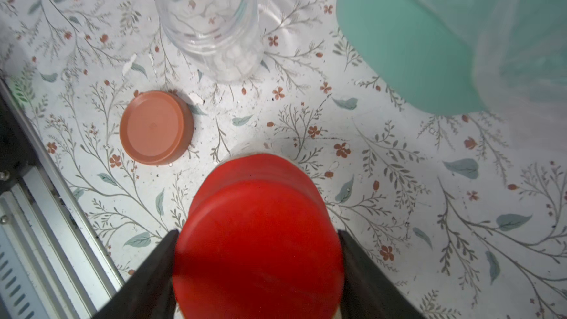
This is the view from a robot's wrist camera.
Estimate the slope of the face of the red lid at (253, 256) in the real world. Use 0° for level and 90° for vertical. 7°
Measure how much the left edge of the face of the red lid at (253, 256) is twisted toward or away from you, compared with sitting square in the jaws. away from me by 1°
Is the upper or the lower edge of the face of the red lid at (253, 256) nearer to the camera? the upper edge
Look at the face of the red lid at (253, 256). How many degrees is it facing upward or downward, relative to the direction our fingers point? upward by 30°
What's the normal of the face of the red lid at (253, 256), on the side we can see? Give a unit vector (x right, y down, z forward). x=0.09, y=0.10, z=-0.99
